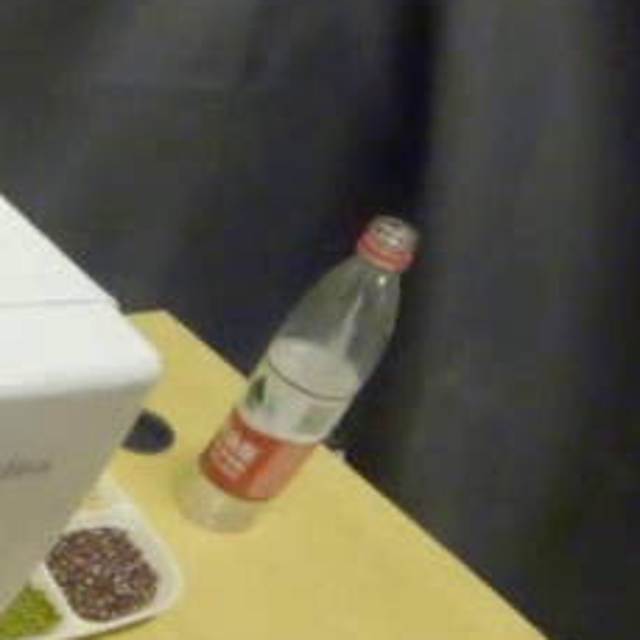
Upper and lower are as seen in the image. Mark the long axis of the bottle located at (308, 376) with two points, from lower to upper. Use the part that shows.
(199, 523) and (398, 219)

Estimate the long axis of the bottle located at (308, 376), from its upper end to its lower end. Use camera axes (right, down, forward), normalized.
x=-0.46, y=0.86, z=0.22

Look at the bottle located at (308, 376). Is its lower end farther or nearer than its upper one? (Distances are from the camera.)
Farther

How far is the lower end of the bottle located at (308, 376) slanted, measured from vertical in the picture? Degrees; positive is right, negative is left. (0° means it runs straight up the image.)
-33

